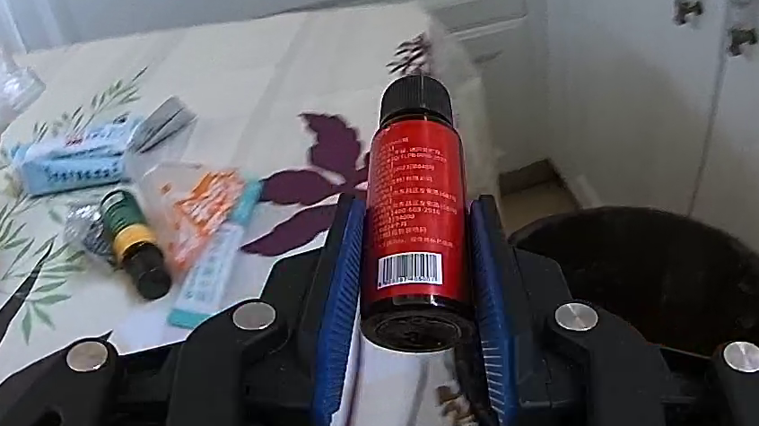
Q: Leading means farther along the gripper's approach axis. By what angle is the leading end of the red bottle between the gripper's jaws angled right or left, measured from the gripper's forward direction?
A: left by 1°
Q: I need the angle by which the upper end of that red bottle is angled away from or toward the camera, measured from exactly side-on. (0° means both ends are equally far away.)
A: away by 38°
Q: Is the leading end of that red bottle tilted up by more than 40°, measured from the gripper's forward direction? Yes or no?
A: no
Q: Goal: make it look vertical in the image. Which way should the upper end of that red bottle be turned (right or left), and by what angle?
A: turn it right by 1°
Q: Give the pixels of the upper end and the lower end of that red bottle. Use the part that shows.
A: (416, 74) and (419, 352)
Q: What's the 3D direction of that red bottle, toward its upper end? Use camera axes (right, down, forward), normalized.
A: [0.04, -0.82, 0.58]
